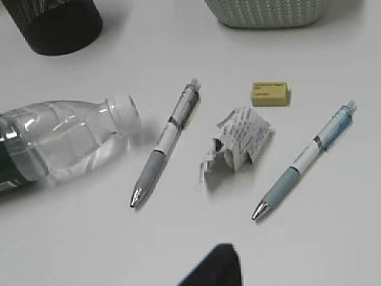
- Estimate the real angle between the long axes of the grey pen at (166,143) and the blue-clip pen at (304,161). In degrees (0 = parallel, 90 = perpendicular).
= 23°
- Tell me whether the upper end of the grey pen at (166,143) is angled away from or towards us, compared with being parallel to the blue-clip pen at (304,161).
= away
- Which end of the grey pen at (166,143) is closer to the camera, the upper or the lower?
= lower
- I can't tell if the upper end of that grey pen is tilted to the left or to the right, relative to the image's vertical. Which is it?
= right
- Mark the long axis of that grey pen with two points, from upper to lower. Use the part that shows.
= (198,80) and (133,207)
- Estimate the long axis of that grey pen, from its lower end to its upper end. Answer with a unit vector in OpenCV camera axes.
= (0.34, -0.75, 0.56)
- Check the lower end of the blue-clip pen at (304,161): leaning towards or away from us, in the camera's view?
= towards
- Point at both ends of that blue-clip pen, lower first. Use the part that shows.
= (252,219) and (355,103)
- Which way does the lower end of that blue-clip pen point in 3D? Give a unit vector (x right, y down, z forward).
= (-0.67, 0.65, -0.36)
